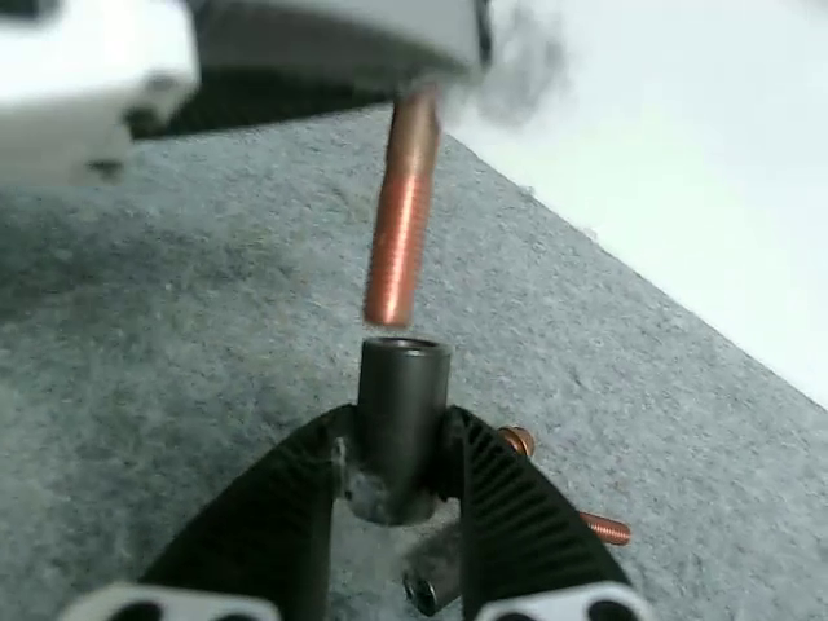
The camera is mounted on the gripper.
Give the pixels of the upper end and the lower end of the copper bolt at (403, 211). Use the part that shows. (423, 87) and (384, 326)
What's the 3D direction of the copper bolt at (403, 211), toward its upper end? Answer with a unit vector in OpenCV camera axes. [0.16, -0.99, -0.01]
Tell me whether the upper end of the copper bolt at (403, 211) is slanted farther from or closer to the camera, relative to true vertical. farther
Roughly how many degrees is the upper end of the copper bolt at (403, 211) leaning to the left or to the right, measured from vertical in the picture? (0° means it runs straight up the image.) 9 deg right
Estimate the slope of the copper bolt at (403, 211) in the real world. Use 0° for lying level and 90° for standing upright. 51 deg
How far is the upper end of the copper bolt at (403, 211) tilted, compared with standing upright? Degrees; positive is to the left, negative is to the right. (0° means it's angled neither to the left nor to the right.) 17
